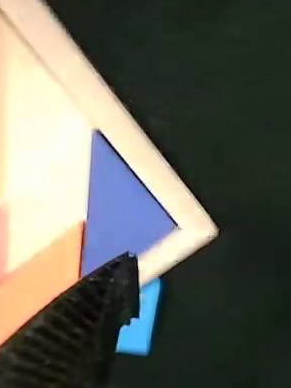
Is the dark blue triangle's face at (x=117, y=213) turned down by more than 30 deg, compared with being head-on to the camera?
No
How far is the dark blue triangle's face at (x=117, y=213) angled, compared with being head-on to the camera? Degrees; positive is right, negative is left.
-5
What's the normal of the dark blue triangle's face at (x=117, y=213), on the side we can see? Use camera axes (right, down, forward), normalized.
(-0.02, 0.30, -0.95)
